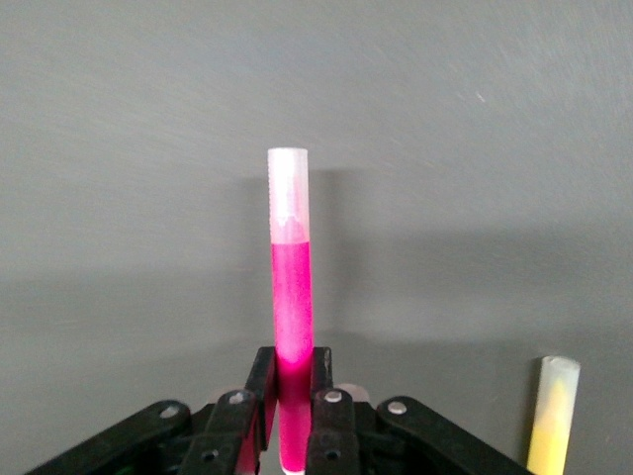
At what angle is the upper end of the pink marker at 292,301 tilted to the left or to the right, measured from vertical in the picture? 1 degree left
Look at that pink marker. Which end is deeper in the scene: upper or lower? lower
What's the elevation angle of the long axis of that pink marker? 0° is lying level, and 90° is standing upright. 4 degrees
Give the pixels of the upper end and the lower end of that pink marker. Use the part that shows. 289,148 and 295,473
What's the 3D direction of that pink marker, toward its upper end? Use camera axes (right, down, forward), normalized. (-0.01, -1.00, -0.09)
